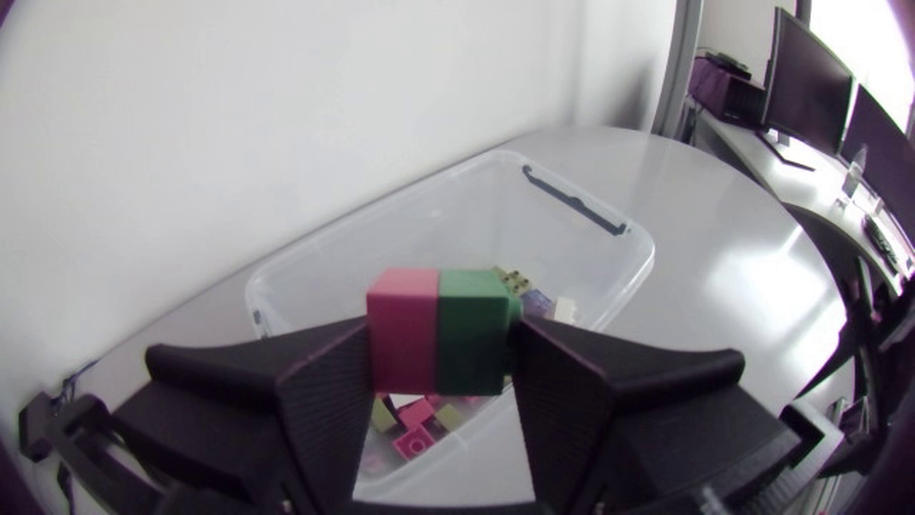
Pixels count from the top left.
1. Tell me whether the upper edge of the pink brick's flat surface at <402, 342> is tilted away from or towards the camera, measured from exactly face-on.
towards the camera
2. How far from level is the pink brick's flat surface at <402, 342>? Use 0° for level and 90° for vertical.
52°
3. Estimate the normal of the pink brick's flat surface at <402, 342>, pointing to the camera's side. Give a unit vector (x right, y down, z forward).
[0.04, 0.17, -0.98]
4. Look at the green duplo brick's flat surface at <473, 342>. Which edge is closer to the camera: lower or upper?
the upper edge
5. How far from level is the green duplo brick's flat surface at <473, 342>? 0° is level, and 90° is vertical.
52°
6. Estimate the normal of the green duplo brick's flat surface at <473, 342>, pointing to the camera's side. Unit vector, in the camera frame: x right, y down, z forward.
[0.01, 0.18, -0.98]
